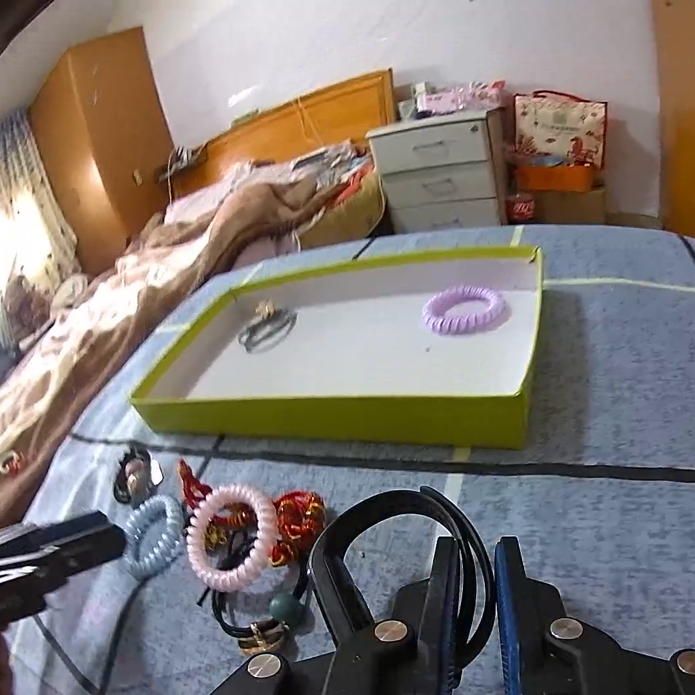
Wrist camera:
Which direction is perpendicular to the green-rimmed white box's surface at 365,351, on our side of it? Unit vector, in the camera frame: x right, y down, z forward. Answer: x=-0.34, y=-0.79, z=-0.52
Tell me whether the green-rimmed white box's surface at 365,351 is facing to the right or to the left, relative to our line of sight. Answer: to the left
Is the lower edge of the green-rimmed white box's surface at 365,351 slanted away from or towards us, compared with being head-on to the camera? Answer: towards us
